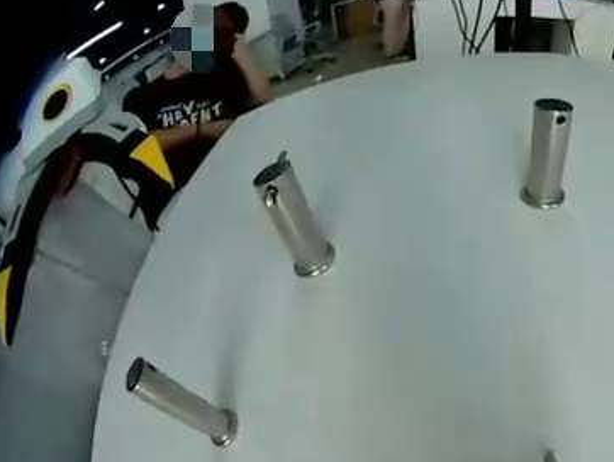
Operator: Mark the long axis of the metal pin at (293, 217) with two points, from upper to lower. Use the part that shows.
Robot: (266, 161) and (323, 273)
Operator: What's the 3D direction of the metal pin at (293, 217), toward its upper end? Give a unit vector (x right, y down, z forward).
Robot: [-0.39, -0.71, -0.58]
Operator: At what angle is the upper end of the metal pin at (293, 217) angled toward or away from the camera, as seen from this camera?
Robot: 34 degrees toward the camera
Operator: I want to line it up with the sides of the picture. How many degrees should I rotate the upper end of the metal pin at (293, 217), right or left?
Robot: turn it 27 degrees right
